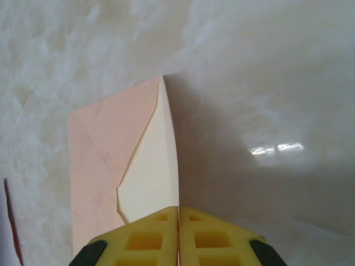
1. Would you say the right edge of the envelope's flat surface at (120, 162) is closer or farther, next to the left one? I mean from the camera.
closer
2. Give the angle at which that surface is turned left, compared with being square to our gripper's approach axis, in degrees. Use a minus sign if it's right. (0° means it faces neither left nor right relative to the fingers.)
36
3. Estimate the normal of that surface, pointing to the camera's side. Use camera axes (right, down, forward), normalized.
(-0.54, 0.00, -0.84)
